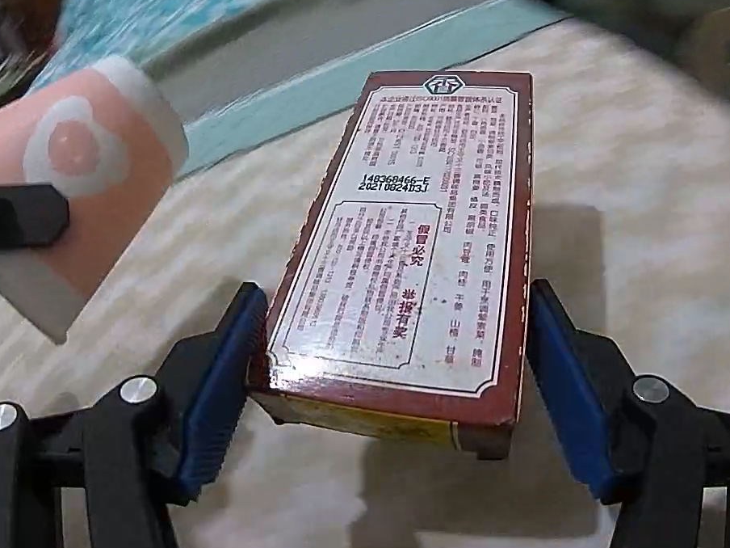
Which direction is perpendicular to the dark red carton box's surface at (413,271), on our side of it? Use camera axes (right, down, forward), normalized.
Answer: x=-0.20, y=-0.56, z=-0.80
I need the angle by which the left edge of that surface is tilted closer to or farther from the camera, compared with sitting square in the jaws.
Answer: 9° farther
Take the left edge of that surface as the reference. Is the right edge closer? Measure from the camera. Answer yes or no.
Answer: Yes
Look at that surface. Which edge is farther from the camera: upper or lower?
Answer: Upper
